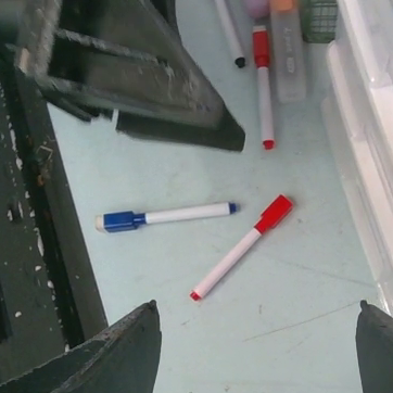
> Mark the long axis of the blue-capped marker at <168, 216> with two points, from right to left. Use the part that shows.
<238, 207> and <95, 225>
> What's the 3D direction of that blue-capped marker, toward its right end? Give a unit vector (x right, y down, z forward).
x=0.99, y=-0.13, z=-0.11
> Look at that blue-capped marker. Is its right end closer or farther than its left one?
closer
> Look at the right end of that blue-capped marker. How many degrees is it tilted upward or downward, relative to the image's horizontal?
7° upward
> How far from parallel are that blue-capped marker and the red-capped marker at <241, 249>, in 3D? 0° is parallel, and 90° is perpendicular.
40°
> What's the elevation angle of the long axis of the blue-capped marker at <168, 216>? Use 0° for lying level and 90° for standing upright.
2°
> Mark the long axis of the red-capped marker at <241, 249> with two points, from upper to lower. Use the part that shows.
<289, 199> and <192, 299>
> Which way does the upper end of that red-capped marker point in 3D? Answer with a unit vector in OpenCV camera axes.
x=0.70, y=-0.71, z=0.08
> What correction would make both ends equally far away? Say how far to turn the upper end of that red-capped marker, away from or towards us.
turn it 4° towards us
